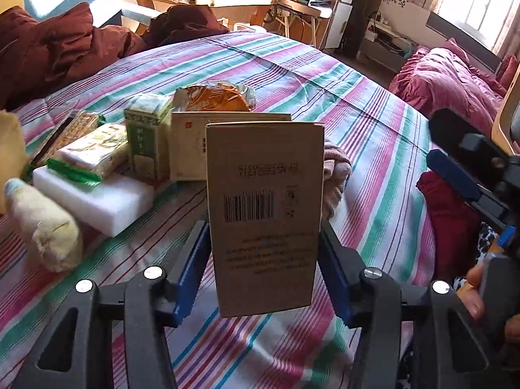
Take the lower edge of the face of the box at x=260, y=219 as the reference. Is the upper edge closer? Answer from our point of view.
Yes
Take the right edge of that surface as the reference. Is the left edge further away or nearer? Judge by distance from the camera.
Nearer
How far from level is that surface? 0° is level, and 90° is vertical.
53 degrees
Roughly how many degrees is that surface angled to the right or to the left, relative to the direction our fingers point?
10 degrees to the right
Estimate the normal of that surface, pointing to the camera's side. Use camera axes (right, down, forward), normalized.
[0.18, 0.28, -0.94]
